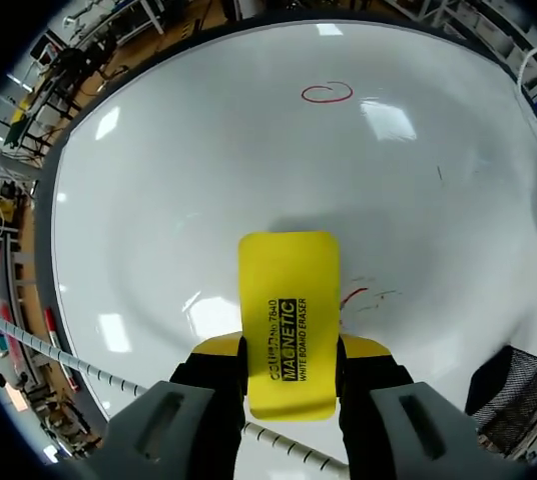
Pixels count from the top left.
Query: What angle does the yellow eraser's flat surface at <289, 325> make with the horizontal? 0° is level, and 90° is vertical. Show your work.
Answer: Normal (right, down, forward): x=-0.12, y=-0.18, z=-0.98
Up: x=-0.15, y=-0.08, z=-0.99
Result: 6 degrees
